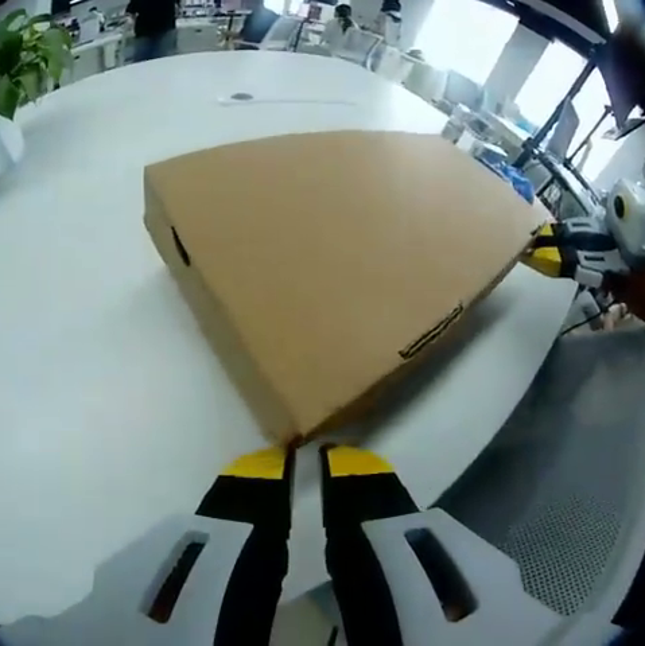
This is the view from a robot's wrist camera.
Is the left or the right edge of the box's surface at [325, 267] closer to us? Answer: Left.
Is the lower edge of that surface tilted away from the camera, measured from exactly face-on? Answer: Nope.
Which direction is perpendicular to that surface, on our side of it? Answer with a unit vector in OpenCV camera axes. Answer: [0.20, -0.51, -0.83]
